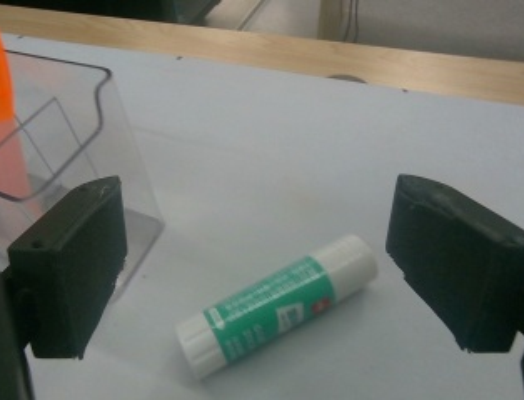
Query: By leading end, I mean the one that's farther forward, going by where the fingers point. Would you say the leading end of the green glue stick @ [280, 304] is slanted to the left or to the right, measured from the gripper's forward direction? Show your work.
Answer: Ends: right [372, 252]; left [186, 356]
Axis, left to right (right, down, forward): (0.85, -0.41, 0.32)
Fingers: (-0.08, -0.31, 0.95)
Result: to the right
